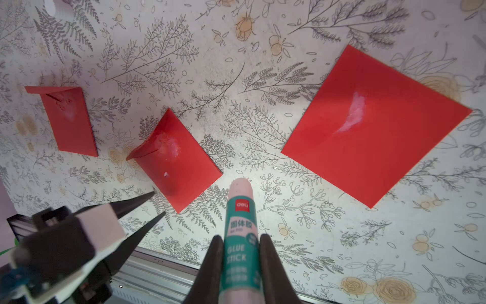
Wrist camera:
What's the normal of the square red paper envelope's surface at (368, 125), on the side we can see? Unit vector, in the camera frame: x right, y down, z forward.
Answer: (-0.28, 0.31, -0.91)
